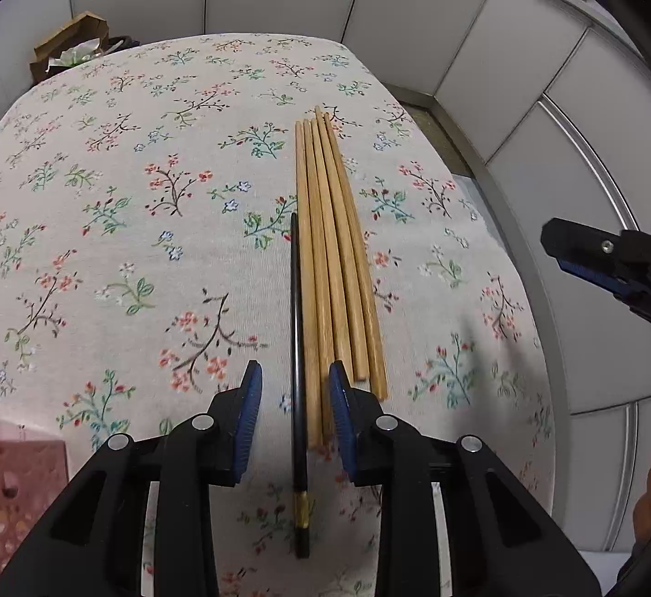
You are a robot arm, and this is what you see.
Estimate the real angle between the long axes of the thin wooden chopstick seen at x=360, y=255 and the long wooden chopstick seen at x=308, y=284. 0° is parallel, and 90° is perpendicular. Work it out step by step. Ends: upper x=326, y=113; lower x=381, y=400
Axis, lower to upper (right, down, forward): (-0.10, -0.92, 0.37)
Other ends: upper x=298, y=120; lower x=315, y=449
Other axis, lower to upper: (-0.07, -0.93, 0.37)
Result: 2 degrees
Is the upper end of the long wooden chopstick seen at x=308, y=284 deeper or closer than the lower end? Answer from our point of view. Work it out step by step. Ends: upper x=298, y=120; lower x=315, y=449
Axis, lower to upper (right, down, forward): (-0.07, -0.93, 0.37)
Result: deeper
